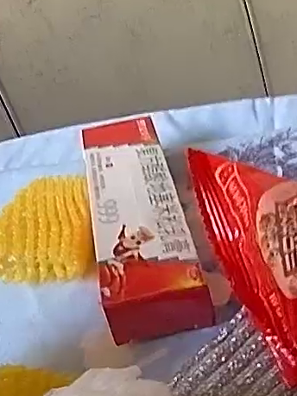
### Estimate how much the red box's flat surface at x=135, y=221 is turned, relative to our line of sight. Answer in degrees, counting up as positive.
50

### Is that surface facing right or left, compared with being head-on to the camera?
left

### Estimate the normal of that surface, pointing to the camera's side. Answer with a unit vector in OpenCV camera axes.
[-0.15, -0.79, -0.60]

